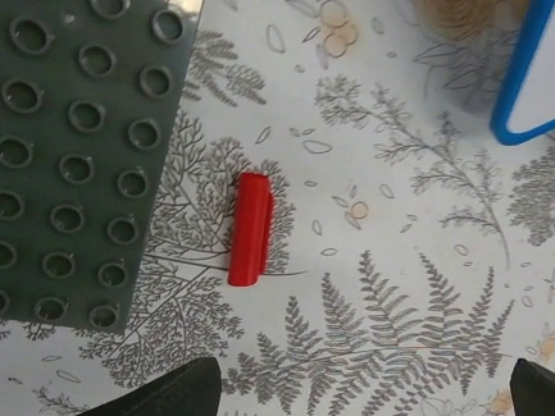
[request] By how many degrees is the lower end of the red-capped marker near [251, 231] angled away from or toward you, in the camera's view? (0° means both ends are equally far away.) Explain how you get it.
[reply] Ends: lower [245, 287]; upper [258, 174]
Axis, upper to lower (right, down, forward): [-0.15, 0.97, 0.20]
Result: away from me by 15 deg
